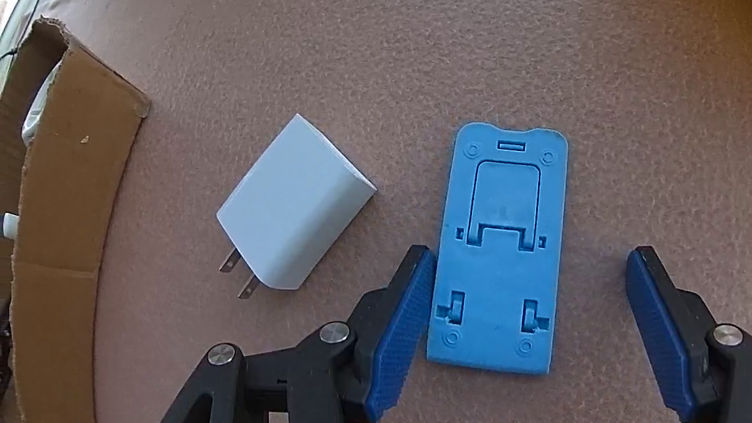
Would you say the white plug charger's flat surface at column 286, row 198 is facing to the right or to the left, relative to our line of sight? To the left.
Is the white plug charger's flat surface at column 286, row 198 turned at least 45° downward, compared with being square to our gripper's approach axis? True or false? False.
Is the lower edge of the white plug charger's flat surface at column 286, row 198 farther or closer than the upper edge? Closer.
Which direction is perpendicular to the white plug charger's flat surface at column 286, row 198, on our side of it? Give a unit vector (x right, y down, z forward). (-0.34, -0.18, -0.92)
